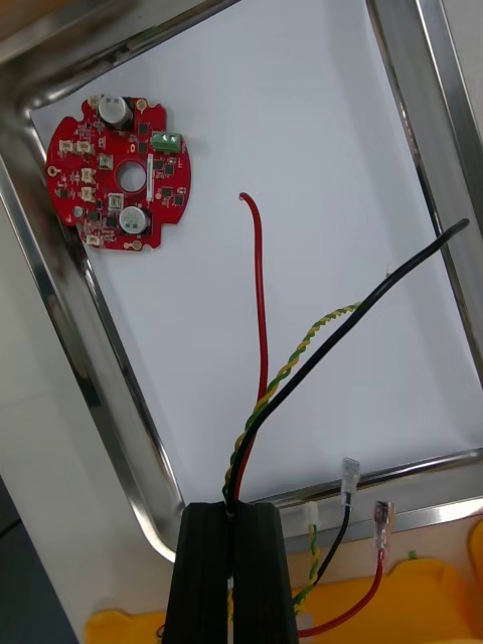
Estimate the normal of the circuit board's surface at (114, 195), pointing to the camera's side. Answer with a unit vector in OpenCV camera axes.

x=-0.01, y=0.20, z=-0.98

